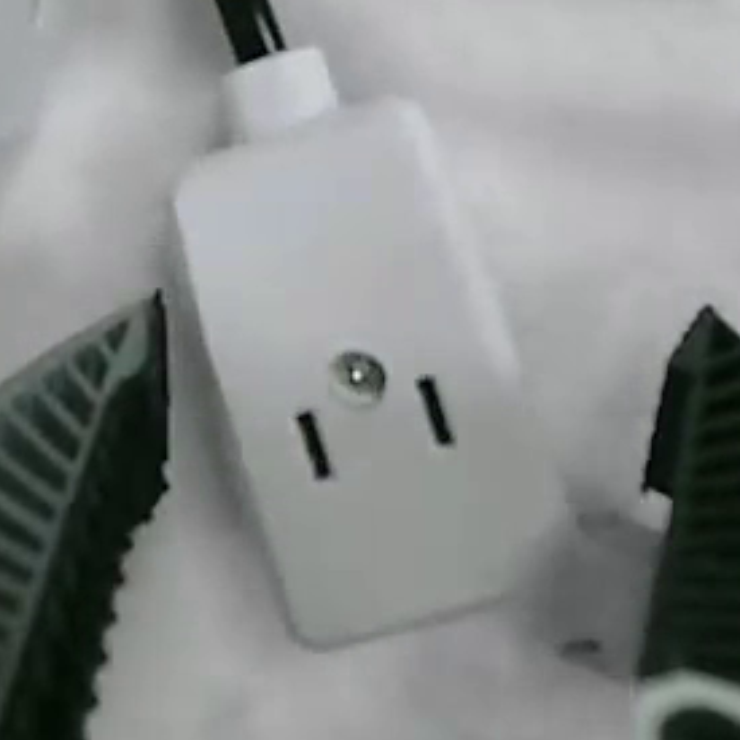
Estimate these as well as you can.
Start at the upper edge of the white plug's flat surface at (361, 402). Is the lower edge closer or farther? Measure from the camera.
Farther
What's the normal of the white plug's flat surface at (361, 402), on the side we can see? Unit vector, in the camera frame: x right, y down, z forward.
(-0.02, 0.31, -0.95)
